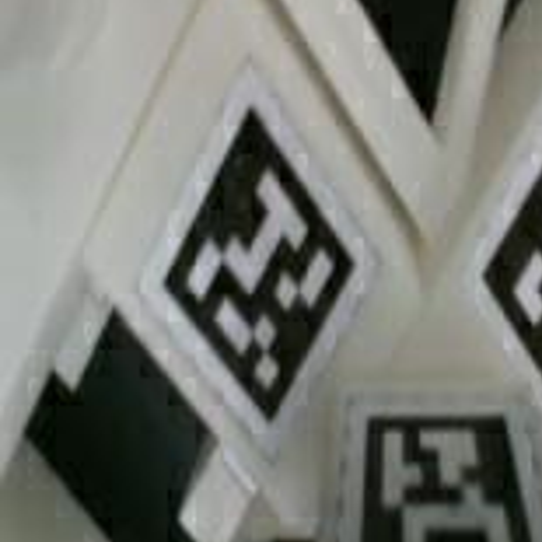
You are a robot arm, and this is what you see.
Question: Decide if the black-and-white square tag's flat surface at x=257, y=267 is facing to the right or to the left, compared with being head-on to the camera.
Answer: left

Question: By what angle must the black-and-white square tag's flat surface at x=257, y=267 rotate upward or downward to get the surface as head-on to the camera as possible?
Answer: turn it up by 19°

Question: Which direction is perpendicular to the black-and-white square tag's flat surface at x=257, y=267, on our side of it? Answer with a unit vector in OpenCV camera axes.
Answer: [-0.12, 0.33, -0.94]

